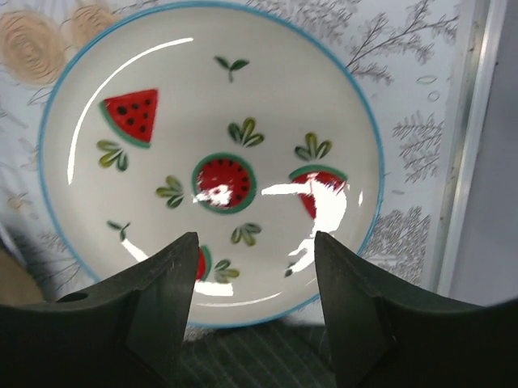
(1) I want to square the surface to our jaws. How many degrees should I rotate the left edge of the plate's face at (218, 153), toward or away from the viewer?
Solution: turn it 2 degrees away from the viewer
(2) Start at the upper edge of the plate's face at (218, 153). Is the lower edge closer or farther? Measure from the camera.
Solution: farther
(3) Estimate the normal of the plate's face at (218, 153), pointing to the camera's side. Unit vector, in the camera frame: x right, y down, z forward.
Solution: (0.03, 0.39, -0.92)
